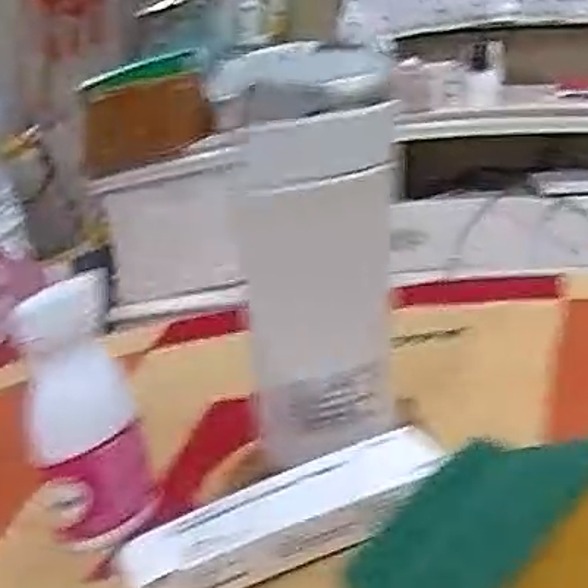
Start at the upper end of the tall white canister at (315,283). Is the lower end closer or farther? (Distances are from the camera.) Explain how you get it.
Ends: lower (327,459); upper (318,108)
Axis, upper to lower (right, down, forward): (0.12, 0.95, 0.28)
Result: Farther.
